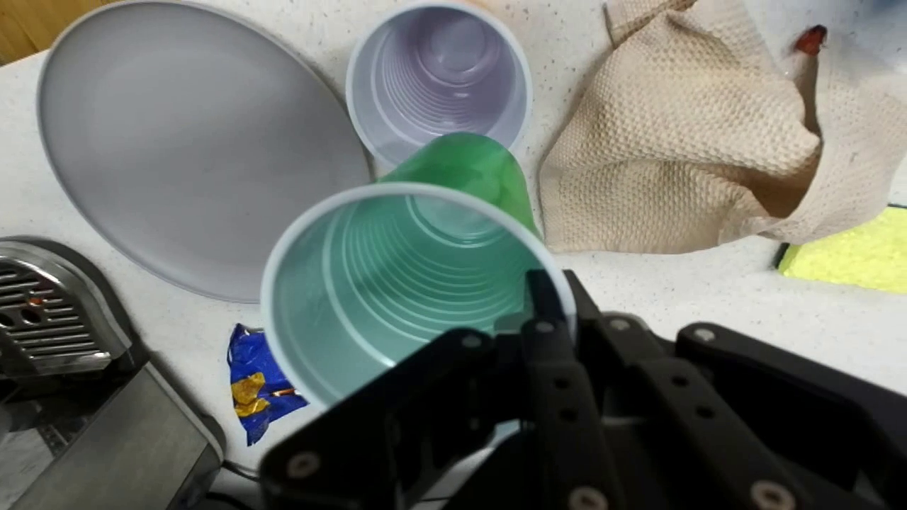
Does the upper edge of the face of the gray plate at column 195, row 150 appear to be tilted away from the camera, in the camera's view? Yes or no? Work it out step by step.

Normal (right, down, forward): (-0.05, 0.59, -0.81)
Result: No.

